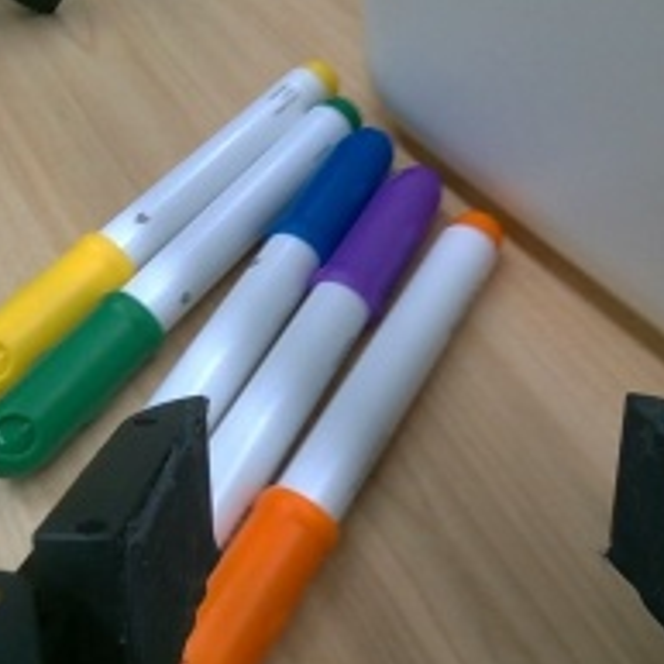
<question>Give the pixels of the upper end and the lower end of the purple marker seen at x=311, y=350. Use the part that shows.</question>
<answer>x=428, y=168 and x=196, y=529</answer>
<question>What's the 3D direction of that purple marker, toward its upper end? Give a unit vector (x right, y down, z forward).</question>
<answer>x=0.47, y=-0.73, z=0.50</answer>
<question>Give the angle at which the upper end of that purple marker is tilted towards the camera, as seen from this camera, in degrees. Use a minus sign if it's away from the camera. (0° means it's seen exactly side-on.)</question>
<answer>-31</answer>
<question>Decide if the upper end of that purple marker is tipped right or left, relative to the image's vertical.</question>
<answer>right</answer>
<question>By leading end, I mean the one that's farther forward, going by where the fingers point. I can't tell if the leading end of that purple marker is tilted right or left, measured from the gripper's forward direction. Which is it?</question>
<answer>right</answer>
